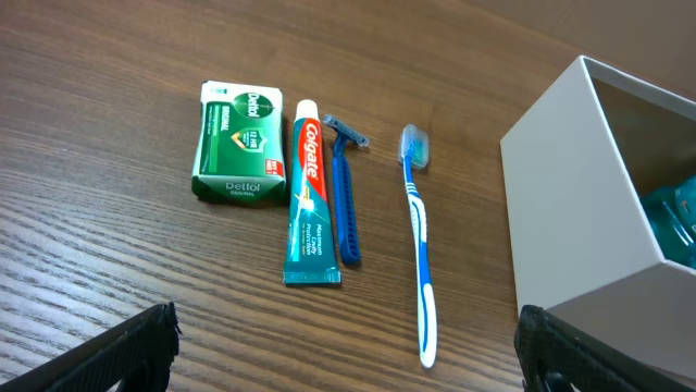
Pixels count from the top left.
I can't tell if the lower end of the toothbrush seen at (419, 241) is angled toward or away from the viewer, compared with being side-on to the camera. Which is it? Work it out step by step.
Ends: lower (432, 367); upper (407, 124)
Axis, upper to lower (right, down, forward): x=-0.03, y=0.81, z=-0.58
Result: toward
